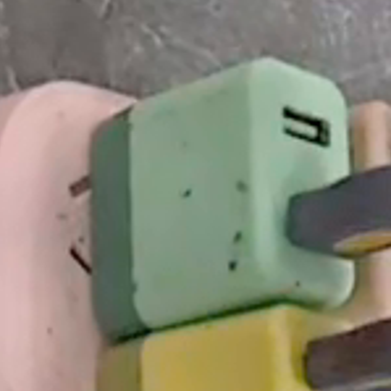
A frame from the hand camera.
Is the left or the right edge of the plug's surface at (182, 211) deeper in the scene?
The left edge
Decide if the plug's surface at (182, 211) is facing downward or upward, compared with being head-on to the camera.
Upward
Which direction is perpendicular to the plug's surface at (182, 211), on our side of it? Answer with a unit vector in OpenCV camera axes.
x=-0.67, y=-0.20, z=-0.72
